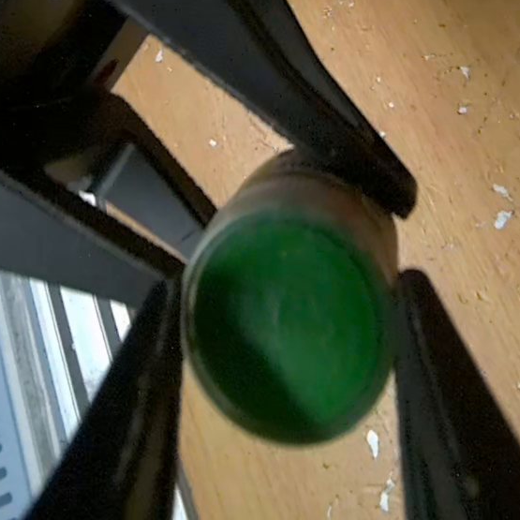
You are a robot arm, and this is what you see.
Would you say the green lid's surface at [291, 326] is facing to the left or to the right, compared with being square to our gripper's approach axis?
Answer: Left
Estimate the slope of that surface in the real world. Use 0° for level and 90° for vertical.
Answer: 21°
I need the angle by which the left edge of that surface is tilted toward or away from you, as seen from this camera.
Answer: 6° away
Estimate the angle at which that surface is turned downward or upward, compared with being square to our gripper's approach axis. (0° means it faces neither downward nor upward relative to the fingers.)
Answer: 30° up
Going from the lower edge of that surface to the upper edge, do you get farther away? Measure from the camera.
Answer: No
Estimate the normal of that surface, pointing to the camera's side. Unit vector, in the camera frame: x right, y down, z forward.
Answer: x=-0.14, y=0.36, z=-0.92
